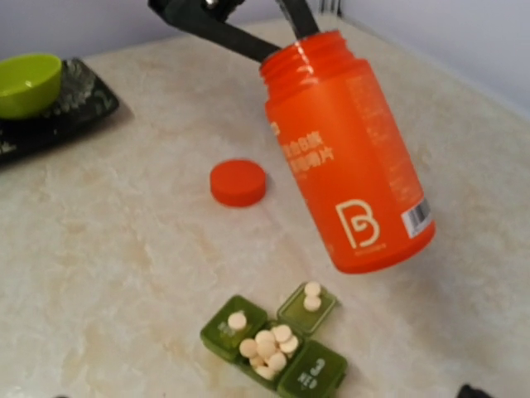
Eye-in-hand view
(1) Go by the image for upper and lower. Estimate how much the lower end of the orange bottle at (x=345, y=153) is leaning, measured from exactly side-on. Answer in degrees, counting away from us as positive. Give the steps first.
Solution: Ends: lower (x=390, y=265); upper (x=297, y=42)
Axis, upper to lower (right, down, forward): x=0.40, y=0.91, z=0.08
Result: 4
